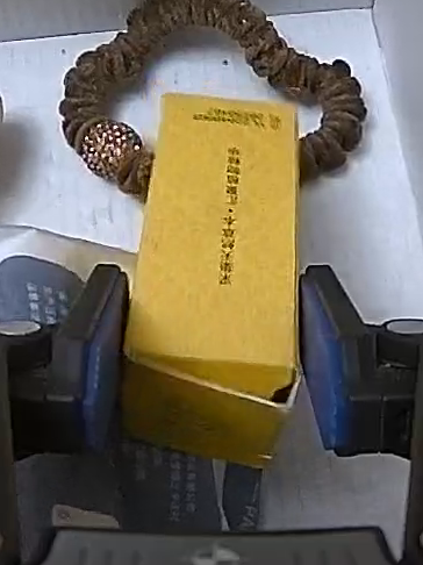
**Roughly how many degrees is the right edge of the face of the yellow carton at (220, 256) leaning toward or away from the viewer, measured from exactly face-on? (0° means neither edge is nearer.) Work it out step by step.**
Normal (right, down, forward): (0.05, -0.46, -0.89)
Result: 4 deg away from the viewer

